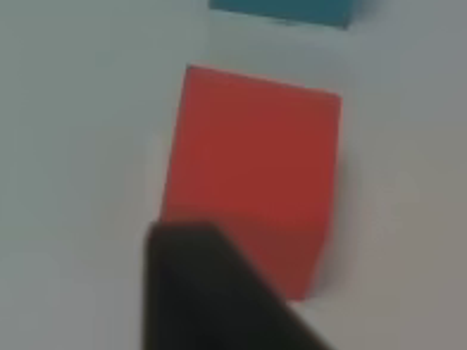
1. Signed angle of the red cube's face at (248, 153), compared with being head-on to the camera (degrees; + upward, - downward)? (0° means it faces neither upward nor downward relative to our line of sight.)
29
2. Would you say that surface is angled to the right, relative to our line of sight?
yes
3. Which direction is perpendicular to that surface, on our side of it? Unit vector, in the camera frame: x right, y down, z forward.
[0.14, -0.47, -0.87]
